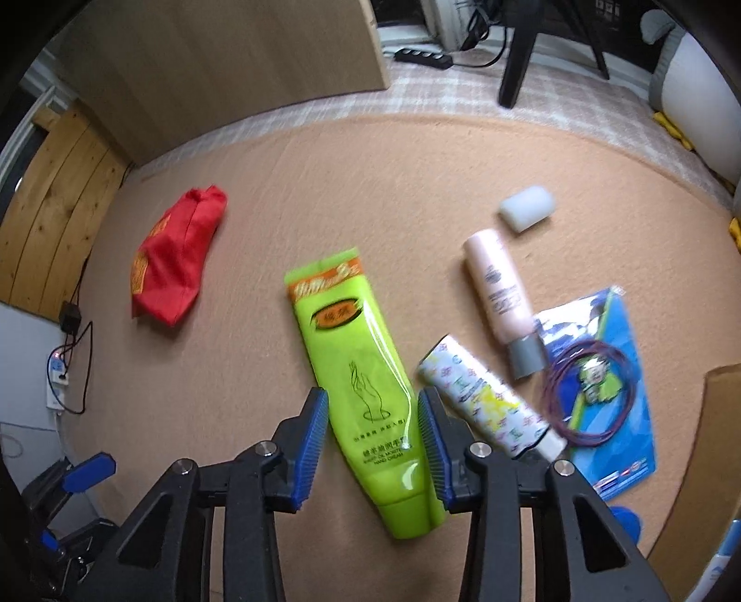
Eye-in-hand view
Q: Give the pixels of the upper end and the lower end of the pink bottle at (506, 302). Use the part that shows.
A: (474, 233) and (531, 373)
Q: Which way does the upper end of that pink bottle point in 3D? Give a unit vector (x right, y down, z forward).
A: (-0.29, -0.91, 0.30)
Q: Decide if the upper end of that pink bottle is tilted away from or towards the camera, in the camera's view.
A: away
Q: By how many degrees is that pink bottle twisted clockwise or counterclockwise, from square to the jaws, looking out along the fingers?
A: 20 deg counterclockwise
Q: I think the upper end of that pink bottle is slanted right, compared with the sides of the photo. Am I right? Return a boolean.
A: false
